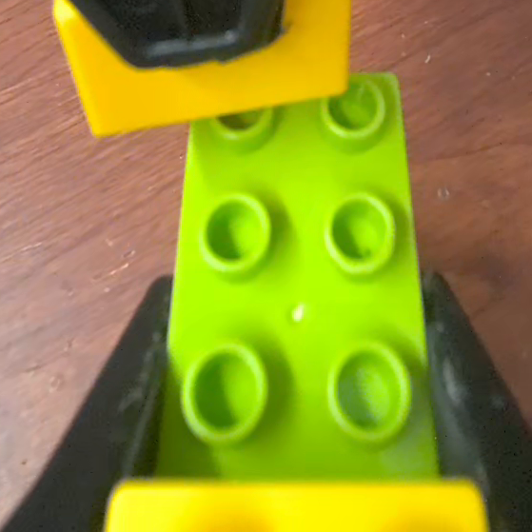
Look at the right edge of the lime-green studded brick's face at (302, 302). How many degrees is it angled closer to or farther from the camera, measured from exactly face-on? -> 0°.
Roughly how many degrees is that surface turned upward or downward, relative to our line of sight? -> Upward by 6°.
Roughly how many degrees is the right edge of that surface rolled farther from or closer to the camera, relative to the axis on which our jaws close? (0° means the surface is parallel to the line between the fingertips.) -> 0°.
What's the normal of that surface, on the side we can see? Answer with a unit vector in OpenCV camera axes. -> [-0.05, -0.16, -0.99]
